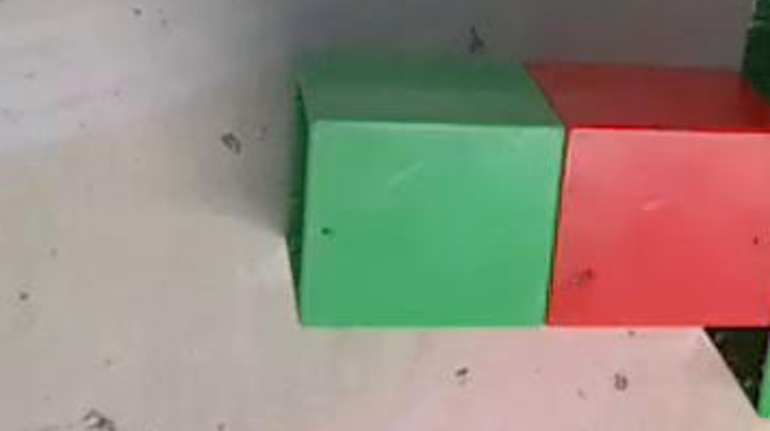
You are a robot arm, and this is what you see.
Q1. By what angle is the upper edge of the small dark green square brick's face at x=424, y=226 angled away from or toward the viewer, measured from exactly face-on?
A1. 22 degrees toward

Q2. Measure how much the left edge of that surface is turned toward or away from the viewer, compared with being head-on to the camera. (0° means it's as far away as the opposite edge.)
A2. 7 degrees toward

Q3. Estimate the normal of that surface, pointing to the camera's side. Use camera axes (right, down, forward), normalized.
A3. (0.09, 0.37, -0.92)

